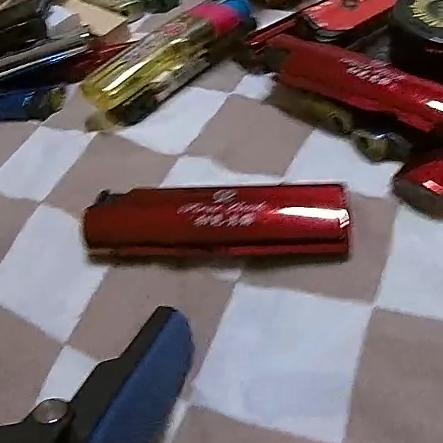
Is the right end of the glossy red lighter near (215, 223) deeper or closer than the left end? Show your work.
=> Ends: right (349, 216); left (82, 228)
Axis, left to right (right, down, forward): x=0.98, y=-0.05, z=-0.21
Result: Closer.
